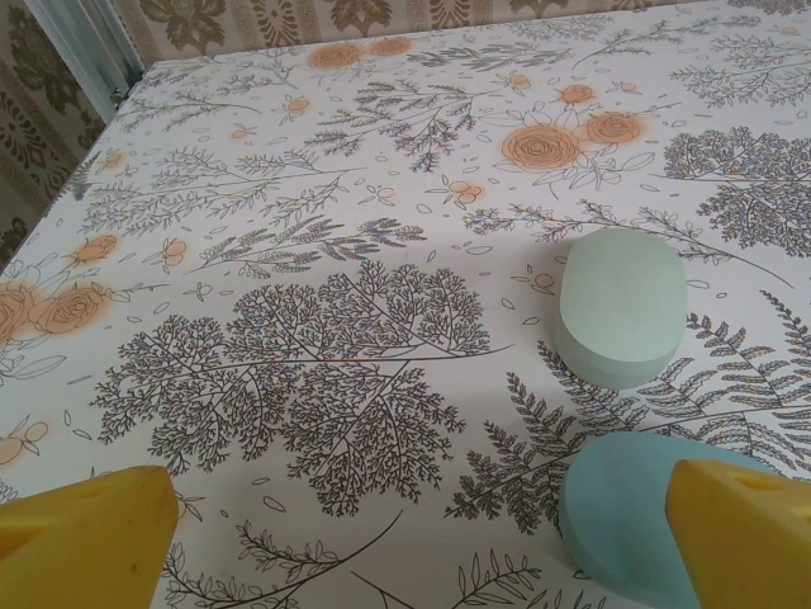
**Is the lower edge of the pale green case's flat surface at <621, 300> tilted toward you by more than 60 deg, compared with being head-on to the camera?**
no

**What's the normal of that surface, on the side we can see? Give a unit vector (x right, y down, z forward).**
x=-0.14, y=-0.60, z=-0.79

